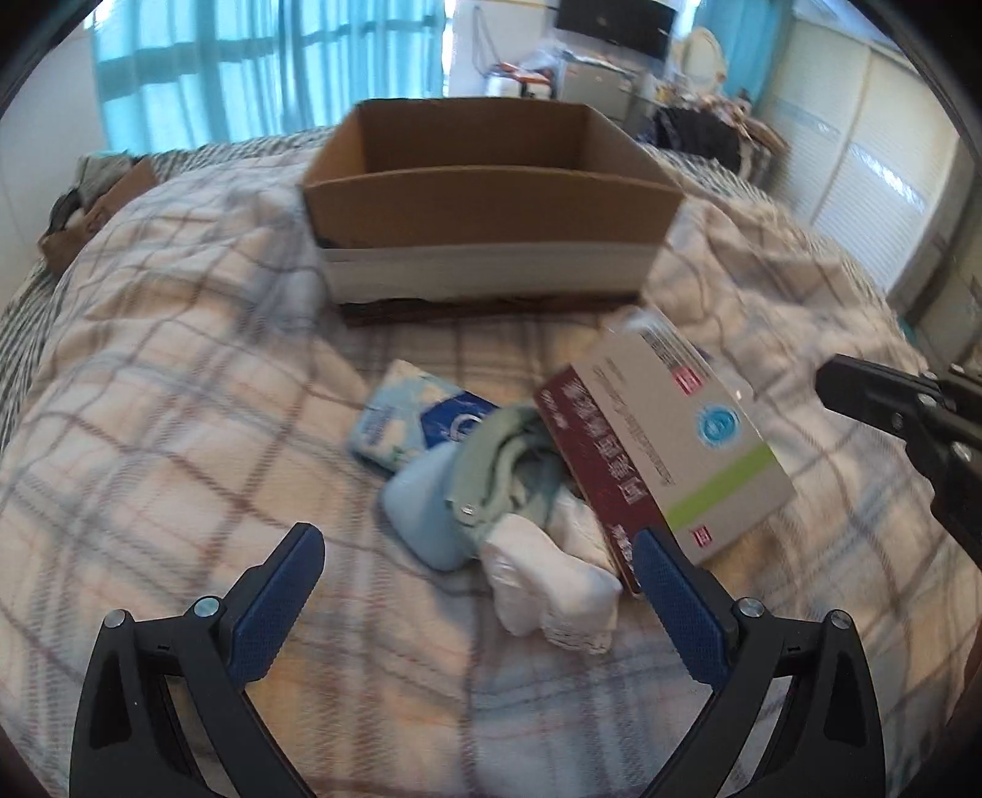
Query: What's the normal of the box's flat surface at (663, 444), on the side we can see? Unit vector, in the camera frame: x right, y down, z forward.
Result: [-0.51, -0.36, -0.78]
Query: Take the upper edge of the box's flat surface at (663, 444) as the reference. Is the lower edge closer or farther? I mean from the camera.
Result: Closer.
